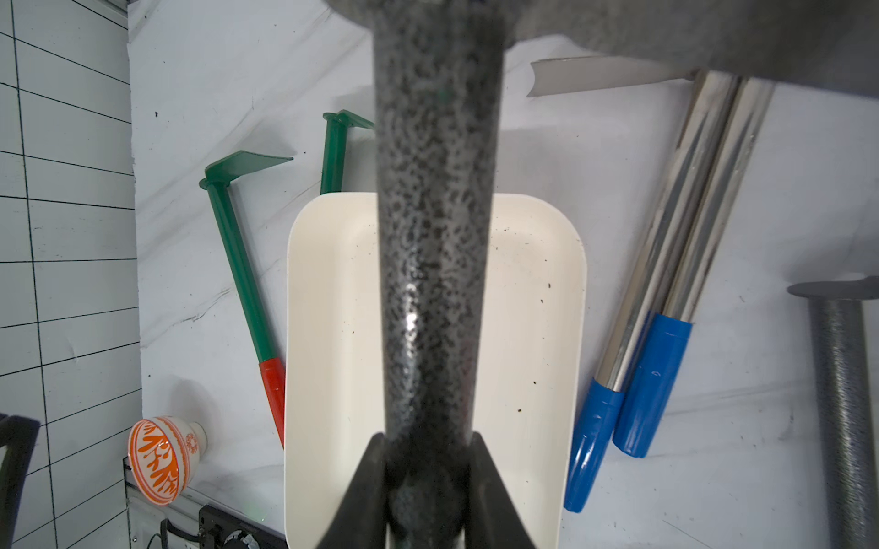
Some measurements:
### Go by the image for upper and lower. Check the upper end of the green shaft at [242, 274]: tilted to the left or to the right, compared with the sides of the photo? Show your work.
Ends: upper [214, 181]; lower [268, 360]
Result: Left

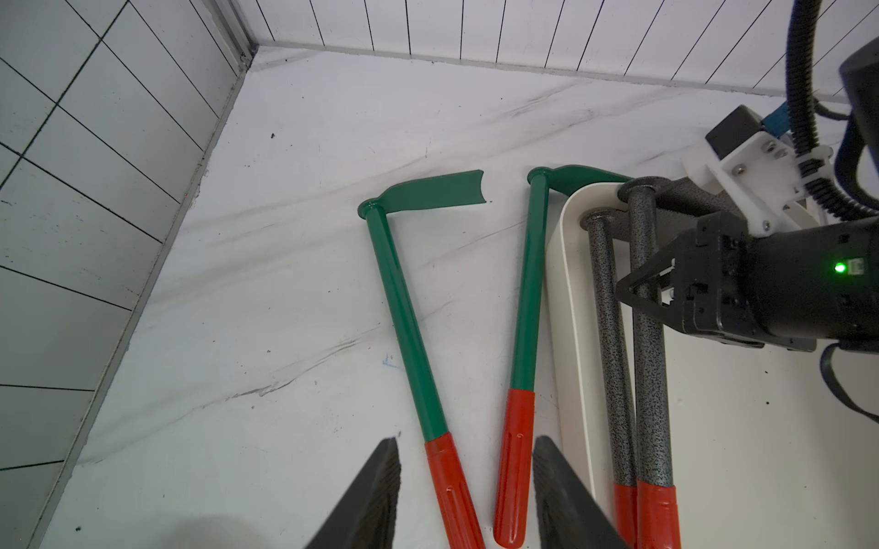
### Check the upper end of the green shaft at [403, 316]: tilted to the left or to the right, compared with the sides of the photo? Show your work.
Ends: upper [372, 202]; lower [437, 438]
Result: Left

